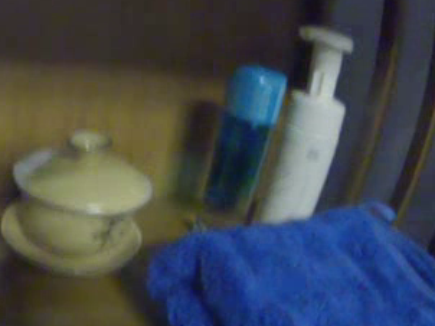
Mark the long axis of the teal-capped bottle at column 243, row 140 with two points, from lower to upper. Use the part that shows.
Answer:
column 221, row 213 and column 260, row 65
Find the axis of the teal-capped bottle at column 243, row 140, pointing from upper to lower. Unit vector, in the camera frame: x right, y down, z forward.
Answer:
x=-0.22, y=0.88, z=0.41
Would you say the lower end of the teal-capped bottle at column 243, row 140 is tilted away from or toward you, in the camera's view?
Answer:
Away.
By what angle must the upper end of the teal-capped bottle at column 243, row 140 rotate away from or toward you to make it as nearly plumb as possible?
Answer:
Turn it 5 degrees away from me.
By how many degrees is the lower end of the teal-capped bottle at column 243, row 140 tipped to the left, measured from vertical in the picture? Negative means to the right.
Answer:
15
